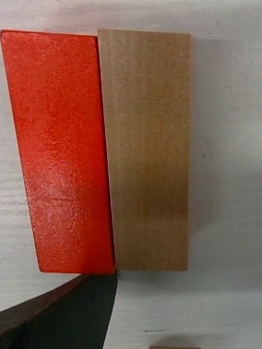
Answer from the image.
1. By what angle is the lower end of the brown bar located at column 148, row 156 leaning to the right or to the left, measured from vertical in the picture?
0 degrees
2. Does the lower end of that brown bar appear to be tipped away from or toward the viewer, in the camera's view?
Away
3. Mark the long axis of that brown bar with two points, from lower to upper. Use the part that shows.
column 148, row 271 and column 150, row 30
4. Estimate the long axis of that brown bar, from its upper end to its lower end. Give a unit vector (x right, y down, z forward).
[0.00, 0.96, 0.29]
